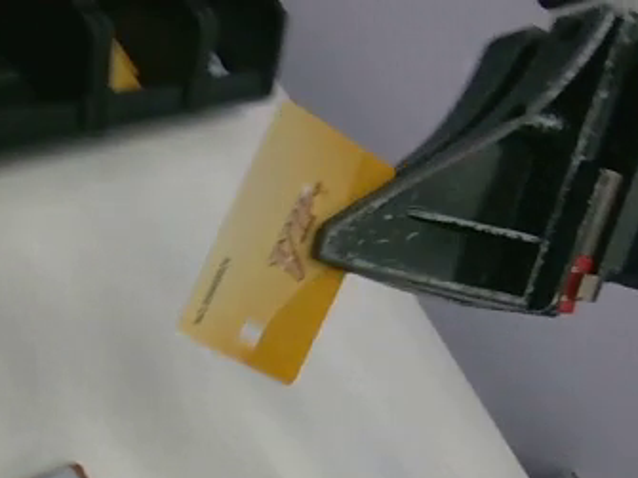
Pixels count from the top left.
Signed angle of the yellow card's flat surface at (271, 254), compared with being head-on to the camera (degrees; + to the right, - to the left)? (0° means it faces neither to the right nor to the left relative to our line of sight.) 23
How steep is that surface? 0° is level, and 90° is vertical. 41°
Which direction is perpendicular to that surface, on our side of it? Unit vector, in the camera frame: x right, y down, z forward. [0.45, -0.07, -0.89]
